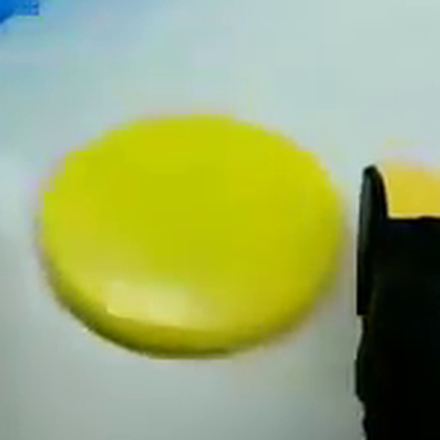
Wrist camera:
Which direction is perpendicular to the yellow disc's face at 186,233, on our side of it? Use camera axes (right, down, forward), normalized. (0.07, -0.59, -0.81)
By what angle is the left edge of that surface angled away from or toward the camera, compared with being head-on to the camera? toward by 2°
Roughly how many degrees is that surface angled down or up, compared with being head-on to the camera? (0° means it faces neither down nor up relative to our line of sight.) up by 35°
